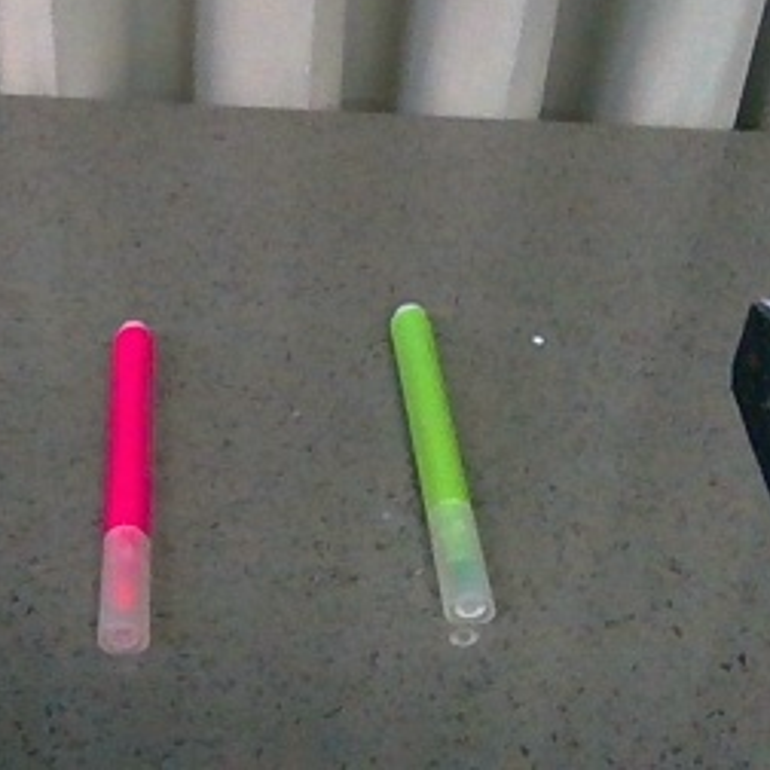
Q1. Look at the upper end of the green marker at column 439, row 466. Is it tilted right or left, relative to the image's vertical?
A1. left

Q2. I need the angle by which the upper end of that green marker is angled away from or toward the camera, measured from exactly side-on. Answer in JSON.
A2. {"direction": "away", "degrees": 40}

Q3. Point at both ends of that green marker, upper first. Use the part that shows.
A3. column 405, row 304 and column 476, row 642

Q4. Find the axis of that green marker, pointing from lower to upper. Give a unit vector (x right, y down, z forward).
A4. (-0.11, -0.73, 0.68)

